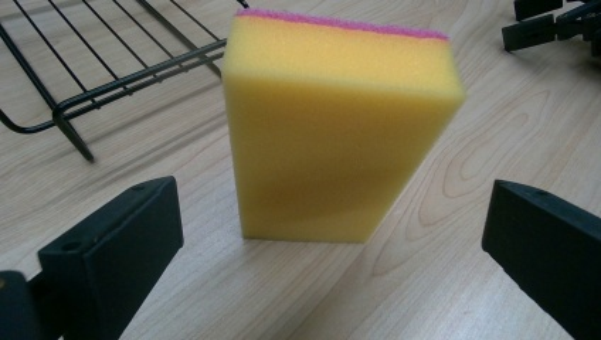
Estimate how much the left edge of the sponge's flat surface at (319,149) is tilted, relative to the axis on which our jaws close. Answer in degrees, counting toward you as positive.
-1

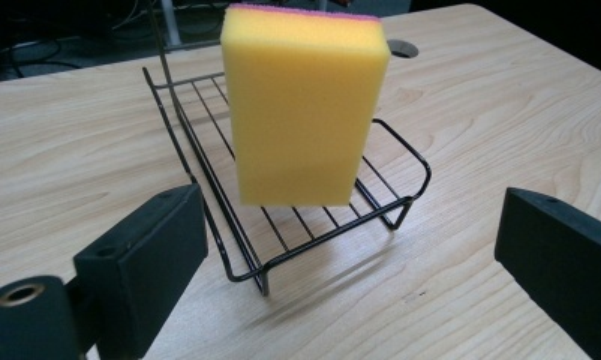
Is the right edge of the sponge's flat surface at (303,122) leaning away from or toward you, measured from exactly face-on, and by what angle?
Away by 5 deg.

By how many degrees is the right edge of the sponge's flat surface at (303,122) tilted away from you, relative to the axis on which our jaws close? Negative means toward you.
5

